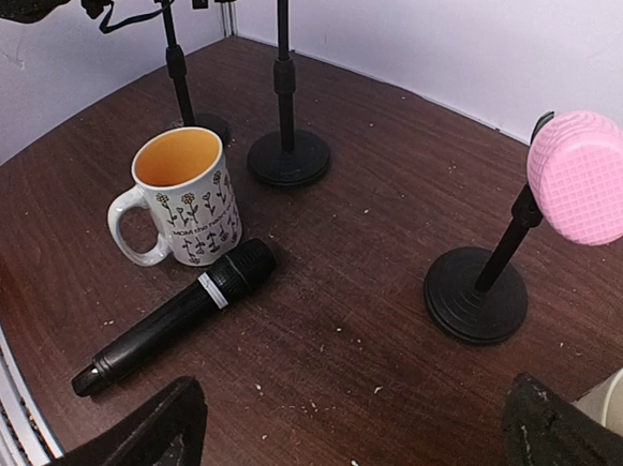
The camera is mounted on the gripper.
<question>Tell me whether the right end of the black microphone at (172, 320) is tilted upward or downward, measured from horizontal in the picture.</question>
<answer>up</answer>
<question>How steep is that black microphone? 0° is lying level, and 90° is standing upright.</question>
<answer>5 degrees</answer>
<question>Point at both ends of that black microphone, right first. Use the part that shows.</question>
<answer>(270, 250) and (74, 392)</answer>
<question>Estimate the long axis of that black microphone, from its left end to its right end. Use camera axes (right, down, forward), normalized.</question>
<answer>(0.77, -0.56, 0.32)</answer>
